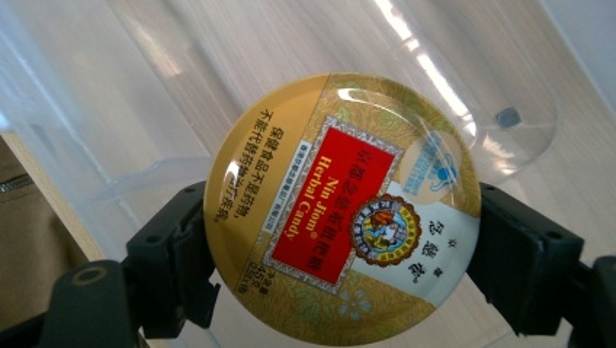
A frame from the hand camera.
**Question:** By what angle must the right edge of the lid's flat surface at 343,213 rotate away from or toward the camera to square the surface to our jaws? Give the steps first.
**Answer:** Normal (right, down, forward): (-0.02, 0.08, -1.00)
Line between the fingertips: (1.00, 0.01, 0.01)
Result: Turn it away from the camera by 2°

